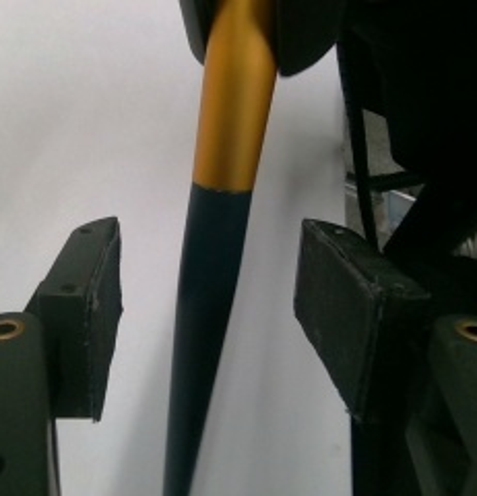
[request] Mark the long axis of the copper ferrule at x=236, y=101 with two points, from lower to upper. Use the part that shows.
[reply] x=227, y=190 and x=246, y=0
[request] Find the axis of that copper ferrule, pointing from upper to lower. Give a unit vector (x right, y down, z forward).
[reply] x=-0.10, y=0.95, z=0.30
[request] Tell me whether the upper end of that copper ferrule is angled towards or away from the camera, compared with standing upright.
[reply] away
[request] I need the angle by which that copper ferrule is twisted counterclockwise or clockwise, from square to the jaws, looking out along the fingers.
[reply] 3 deg clockwise
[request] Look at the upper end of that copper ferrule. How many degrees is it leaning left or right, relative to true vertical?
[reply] 24 deg left
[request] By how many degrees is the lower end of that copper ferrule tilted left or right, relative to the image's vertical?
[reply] 6 deg left
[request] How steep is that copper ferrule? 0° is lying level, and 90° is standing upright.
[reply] 52 deg
